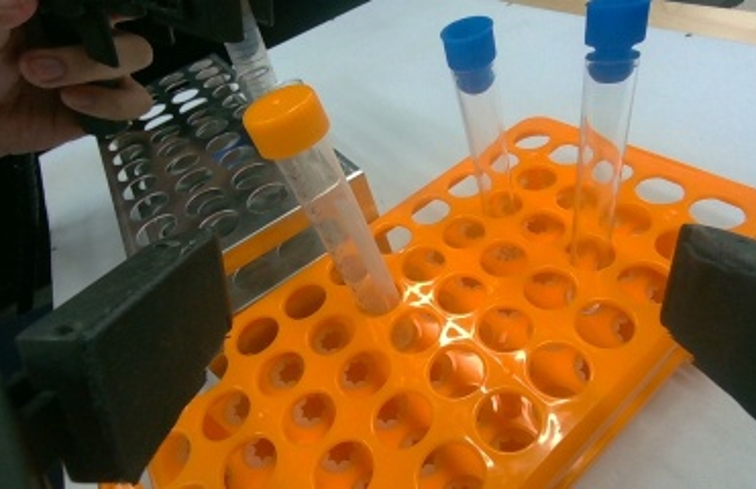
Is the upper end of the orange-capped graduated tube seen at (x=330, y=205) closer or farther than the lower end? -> closer
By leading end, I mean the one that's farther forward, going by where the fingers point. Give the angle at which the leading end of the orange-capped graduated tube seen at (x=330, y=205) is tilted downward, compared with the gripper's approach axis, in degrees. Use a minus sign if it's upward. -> 61
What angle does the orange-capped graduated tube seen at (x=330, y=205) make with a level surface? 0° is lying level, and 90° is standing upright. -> 88°
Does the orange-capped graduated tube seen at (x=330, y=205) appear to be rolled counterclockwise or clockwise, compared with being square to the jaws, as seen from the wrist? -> CCW
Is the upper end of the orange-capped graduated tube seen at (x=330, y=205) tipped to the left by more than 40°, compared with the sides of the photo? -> no
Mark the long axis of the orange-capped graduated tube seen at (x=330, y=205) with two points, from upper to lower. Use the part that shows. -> (x=273, y=90) and (x=384, y=312)
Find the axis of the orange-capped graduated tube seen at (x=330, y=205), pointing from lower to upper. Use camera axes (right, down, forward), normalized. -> [-0.29, -0.67, -0.68]
